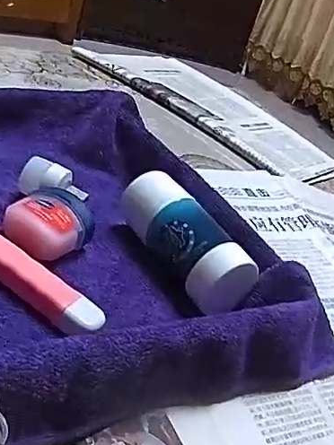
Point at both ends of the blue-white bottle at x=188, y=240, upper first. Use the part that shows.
x=132, y=180 and x=240, y=304
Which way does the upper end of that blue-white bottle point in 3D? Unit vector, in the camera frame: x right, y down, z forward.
x=-0.56, y=-0.62, z=0.54
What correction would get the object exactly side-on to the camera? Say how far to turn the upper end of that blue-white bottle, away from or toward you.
turn it toward me by 31°
